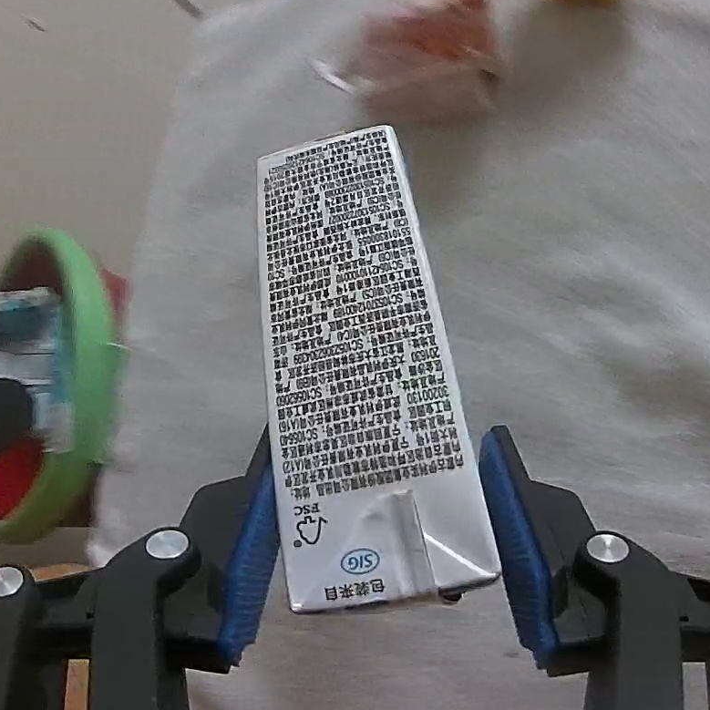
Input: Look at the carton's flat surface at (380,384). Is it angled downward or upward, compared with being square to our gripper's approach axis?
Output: Up.
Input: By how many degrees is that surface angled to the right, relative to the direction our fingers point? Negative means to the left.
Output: -15
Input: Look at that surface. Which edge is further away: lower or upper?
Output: Upper.
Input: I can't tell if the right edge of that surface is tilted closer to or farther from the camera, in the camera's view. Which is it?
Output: Closer.
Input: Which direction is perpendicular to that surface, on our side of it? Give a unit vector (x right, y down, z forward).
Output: [-0.24, -0.36, -0.90]
